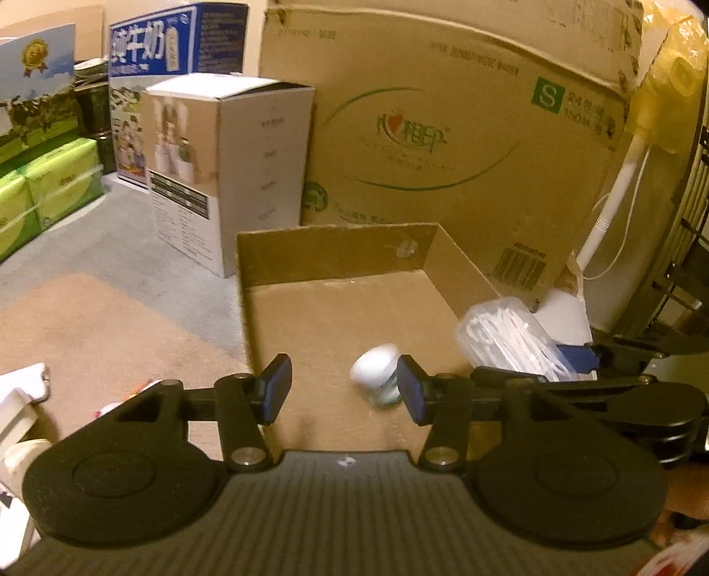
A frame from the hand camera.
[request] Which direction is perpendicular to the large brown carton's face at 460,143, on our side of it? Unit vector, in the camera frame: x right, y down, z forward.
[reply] x=-0.37, y=0.57, z=-0.73
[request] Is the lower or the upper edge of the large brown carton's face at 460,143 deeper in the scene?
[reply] lower
